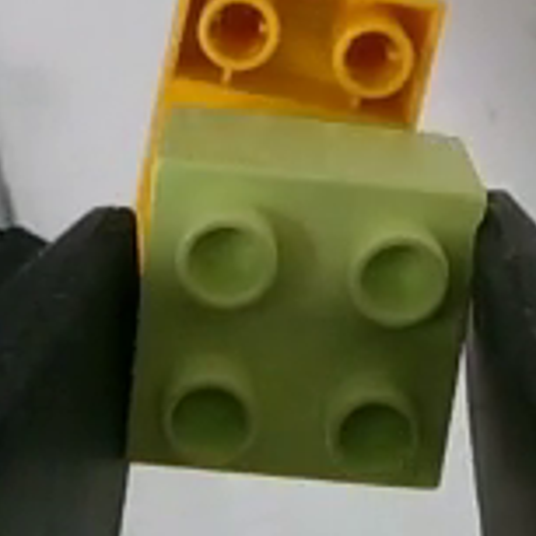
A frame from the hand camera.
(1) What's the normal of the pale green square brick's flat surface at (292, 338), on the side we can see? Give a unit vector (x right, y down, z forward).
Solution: [0.00, 0.37, -0.93]
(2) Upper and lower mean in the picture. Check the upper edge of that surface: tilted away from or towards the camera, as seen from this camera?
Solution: Towards.
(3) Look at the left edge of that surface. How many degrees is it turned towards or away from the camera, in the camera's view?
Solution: 1 degree towards.
